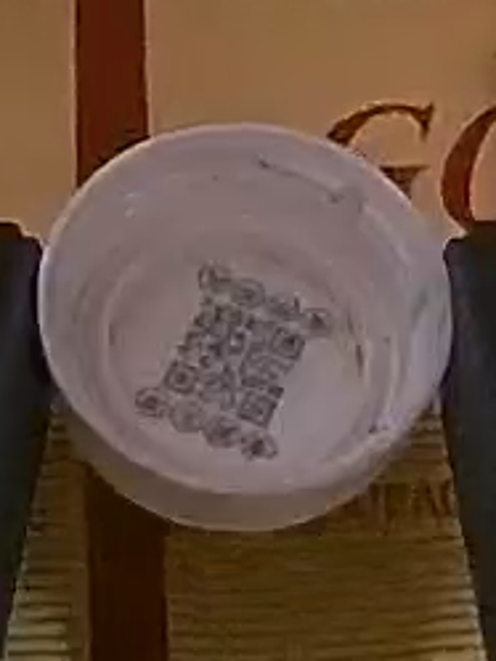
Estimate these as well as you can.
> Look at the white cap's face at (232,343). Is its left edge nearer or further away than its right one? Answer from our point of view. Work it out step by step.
Normal (right, down, forward): (0.16, 0.01, -0.99)
Result: nearer
